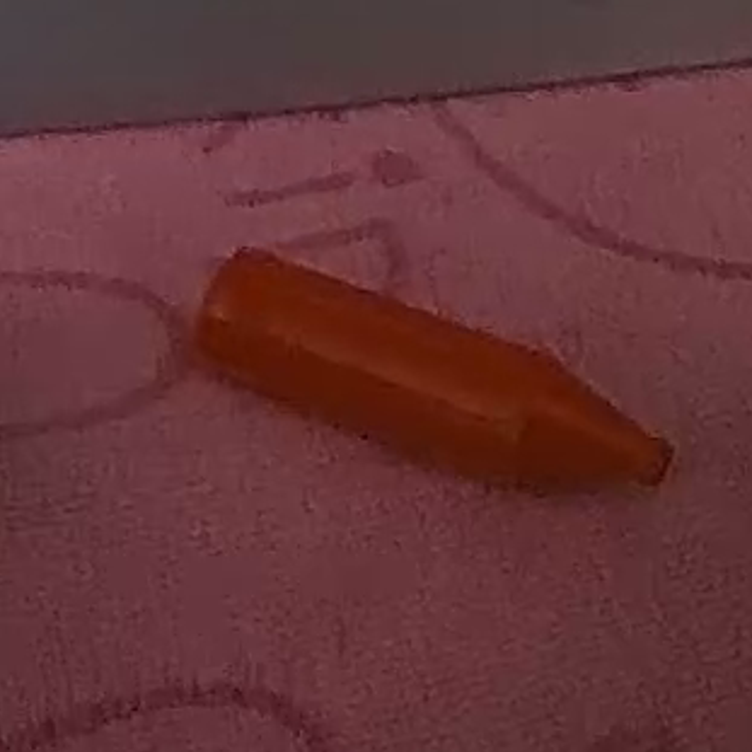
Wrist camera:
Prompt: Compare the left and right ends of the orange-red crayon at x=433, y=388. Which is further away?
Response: Left.

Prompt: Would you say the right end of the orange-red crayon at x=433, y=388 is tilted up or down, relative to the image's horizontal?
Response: Down.

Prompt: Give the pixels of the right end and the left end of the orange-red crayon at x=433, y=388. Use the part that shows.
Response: x=664, y=476 and x=204, y=294

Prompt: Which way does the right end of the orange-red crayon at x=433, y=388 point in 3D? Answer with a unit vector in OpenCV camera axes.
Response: x=0.90, y=0.37, z=-0.24

